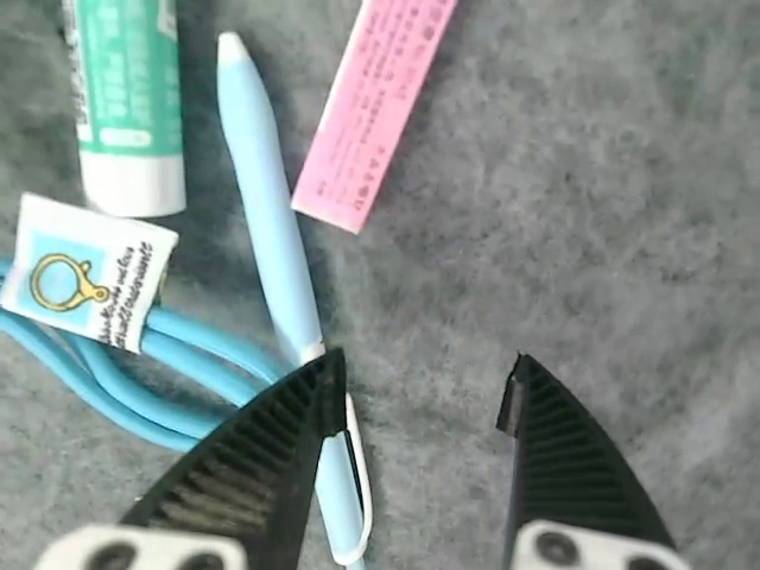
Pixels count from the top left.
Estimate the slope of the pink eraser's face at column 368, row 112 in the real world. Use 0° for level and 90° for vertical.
1 degree
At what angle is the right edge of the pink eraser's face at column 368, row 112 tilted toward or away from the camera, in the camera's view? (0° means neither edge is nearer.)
2 degrees toward
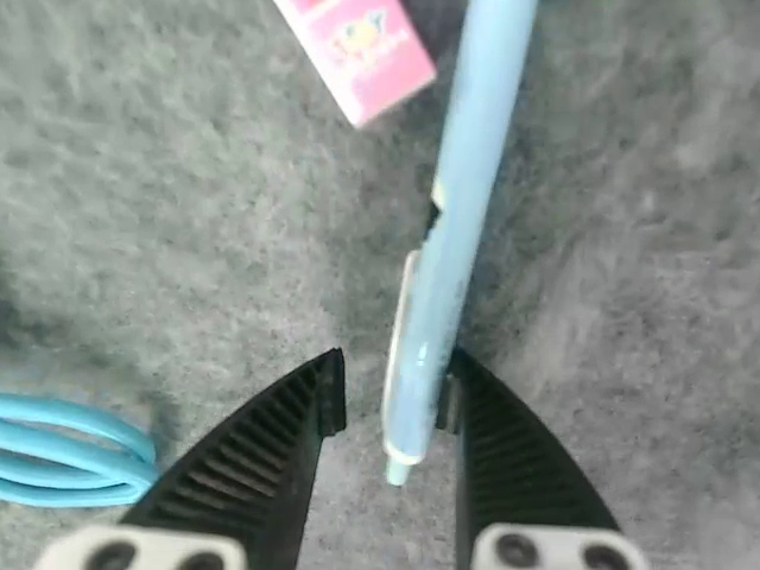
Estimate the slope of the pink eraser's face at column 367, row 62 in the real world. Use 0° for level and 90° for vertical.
6 degrees
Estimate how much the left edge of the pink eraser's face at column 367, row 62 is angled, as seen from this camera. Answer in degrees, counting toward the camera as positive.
2
